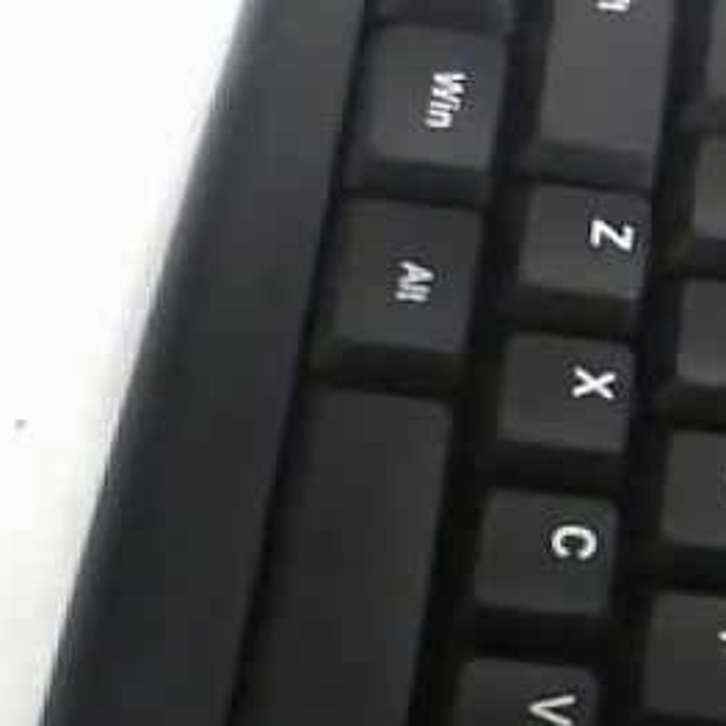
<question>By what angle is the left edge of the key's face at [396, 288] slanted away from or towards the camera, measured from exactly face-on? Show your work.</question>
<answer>Normal (right, down, forward): [-0.17, -0.46, -0.87]
Result: Away by 10 deg.</answer>
